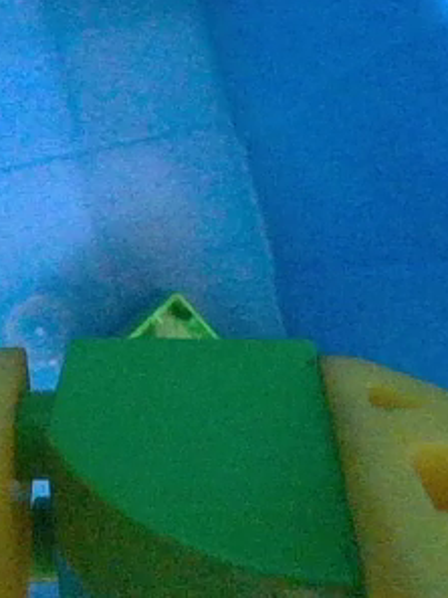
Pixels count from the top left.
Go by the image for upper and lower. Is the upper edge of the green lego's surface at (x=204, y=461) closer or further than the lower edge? further
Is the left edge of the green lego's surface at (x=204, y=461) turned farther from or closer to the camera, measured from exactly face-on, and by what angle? closer by 2°
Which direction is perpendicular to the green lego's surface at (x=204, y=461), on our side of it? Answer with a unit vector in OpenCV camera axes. (0.03, -0.82, -0.57)
